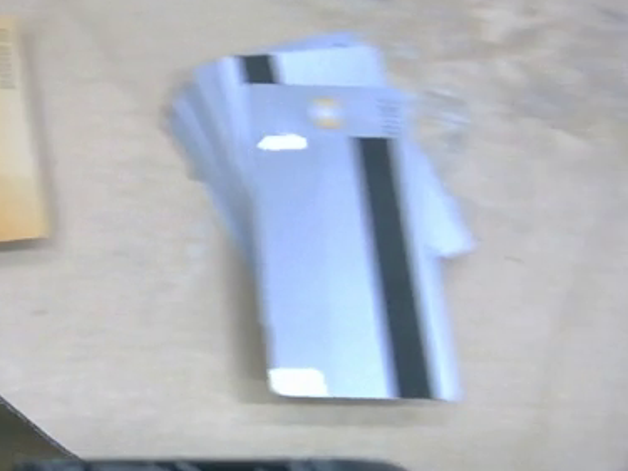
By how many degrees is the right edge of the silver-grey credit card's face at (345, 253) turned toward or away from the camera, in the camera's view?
26° away
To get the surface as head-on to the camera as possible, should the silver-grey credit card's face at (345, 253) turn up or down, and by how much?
turn it 17° down
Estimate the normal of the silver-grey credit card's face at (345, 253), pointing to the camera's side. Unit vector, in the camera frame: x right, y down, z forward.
[0.40, -0.28, -0.87]
